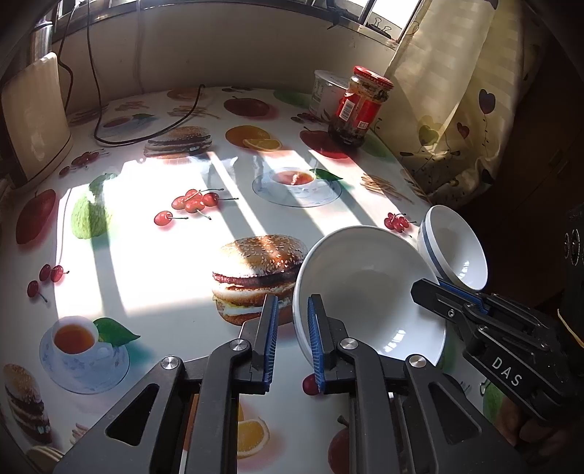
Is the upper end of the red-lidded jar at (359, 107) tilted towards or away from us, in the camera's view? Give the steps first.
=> Ends: upper (376, 73); lower (341, 142)
Axis, lower to upper (right, down, forward): [0.27, -0.55, -0.79]
Result: towards us
